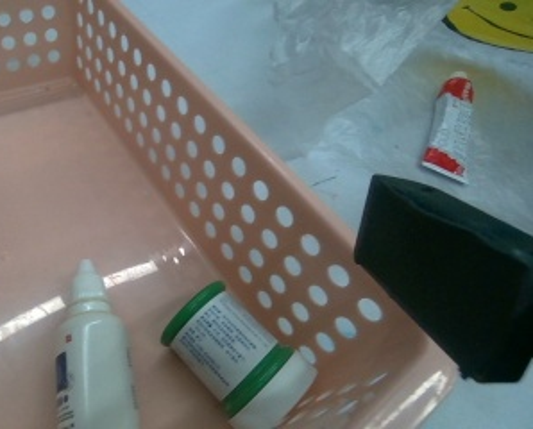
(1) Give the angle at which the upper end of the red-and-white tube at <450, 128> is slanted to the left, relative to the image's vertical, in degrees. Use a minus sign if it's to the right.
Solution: -10
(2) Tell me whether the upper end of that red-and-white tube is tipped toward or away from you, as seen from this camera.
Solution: Away
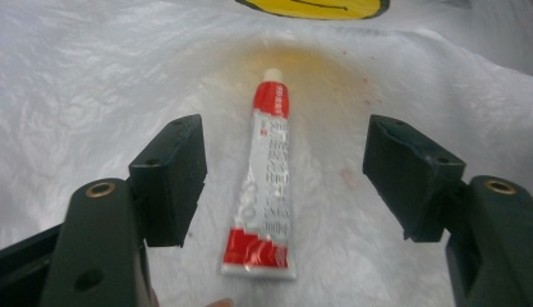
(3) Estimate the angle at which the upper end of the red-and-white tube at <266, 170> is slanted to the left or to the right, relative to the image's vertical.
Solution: 4 degrees right
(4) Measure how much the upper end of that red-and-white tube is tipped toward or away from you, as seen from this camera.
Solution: 32 degrees away
